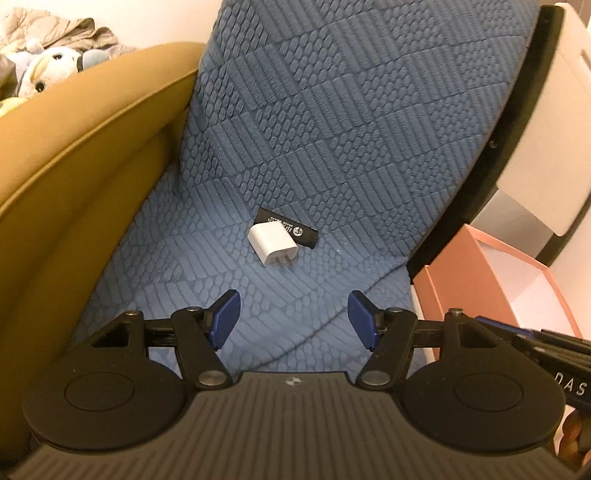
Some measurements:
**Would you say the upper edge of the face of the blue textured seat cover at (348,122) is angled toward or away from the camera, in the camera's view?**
Toward the camera

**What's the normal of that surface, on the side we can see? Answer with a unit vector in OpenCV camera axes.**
[-0.03, 0.60, -0.80]

